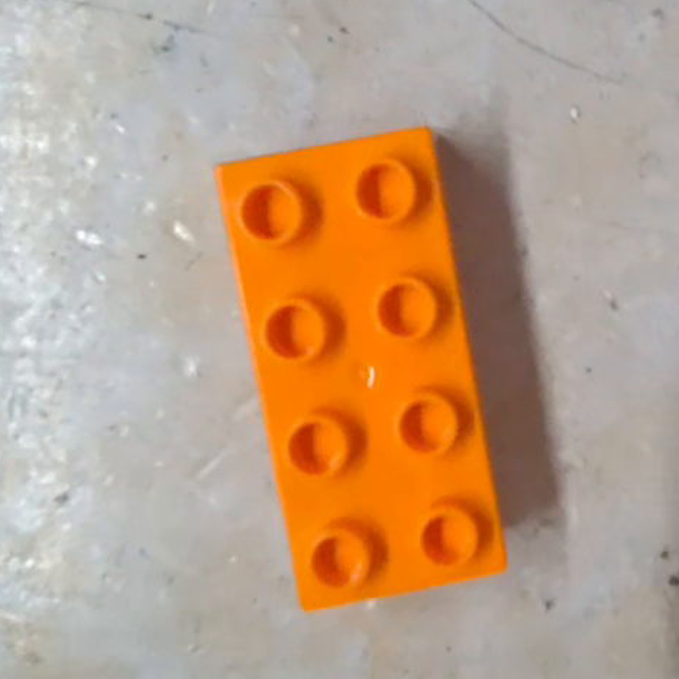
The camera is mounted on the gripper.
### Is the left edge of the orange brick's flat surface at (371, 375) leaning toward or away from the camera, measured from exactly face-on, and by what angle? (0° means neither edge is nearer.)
6° away from the camera

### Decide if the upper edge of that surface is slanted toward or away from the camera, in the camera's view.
toward the camera

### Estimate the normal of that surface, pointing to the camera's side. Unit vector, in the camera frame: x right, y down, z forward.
x=-0.14, y=0.12, z=-0.98

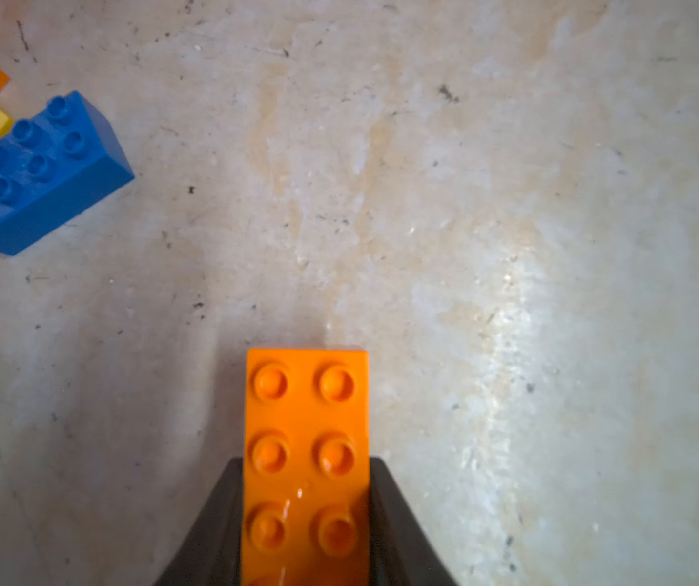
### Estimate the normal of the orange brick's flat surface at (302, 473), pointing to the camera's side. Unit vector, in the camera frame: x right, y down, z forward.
x=0.11, y=-0.29, z=-0.95

